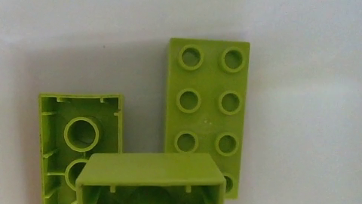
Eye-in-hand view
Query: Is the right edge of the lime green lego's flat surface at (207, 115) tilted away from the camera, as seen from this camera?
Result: yes
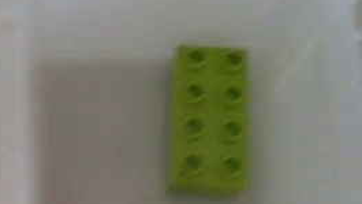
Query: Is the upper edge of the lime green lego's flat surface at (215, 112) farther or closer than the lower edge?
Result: farther
